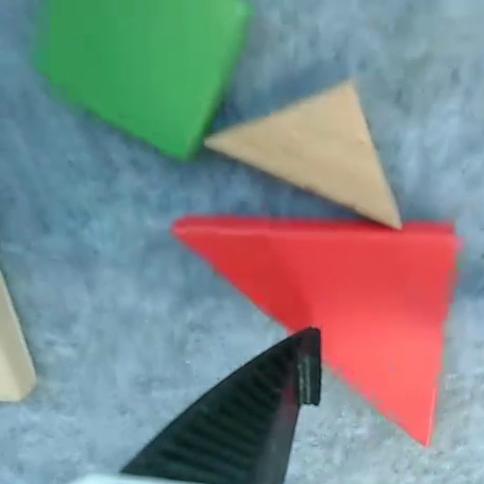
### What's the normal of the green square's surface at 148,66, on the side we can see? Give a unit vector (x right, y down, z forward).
(-0.25, 0.44, -0.86)

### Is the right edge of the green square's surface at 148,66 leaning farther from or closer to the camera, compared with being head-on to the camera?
closer to the camera

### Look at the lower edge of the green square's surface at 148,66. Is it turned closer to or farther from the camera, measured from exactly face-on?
farther from the camera

